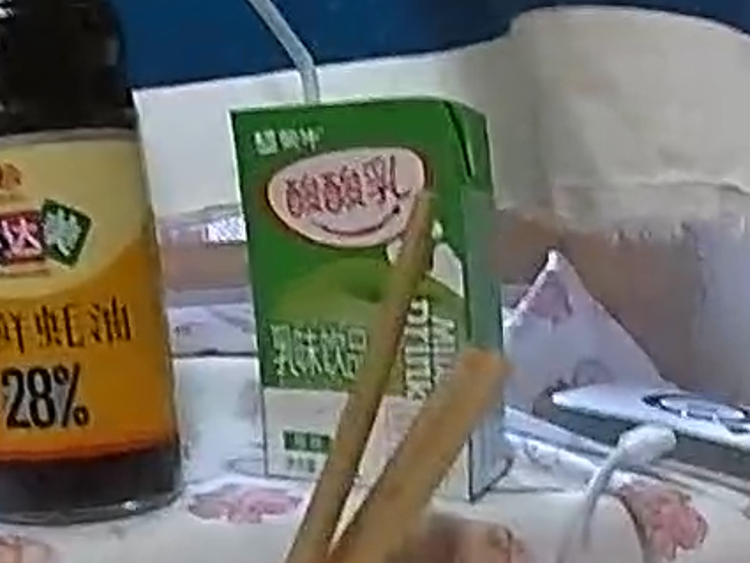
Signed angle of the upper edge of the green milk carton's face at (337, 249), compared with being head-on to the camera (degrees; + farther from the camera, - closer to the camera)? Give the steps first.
Normal (right, down, forward): [-0.32, 0.06, -0.94]
Result: -2
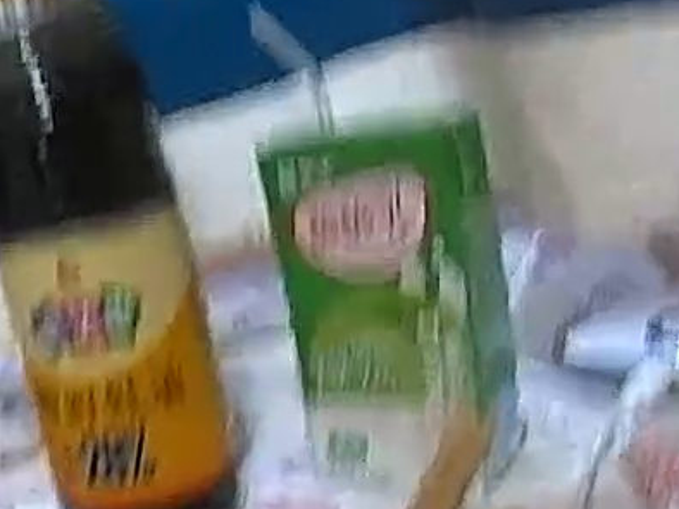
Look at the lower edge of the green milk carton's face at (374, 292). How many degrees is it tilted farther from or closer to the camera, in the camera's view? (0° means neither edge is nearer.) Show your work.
Normal (right, down, forward): [-0.40, 0.24, -0.88]
Result: 17° farther from the camera
